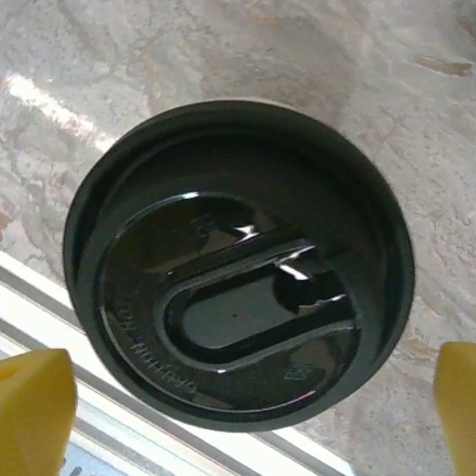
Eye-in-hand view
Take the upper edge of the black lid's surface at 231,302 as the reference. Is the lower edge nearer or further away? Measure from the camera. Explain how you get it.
Normal (right, down, forward): [-0.15, 0.41, -0.90]
Result: further away
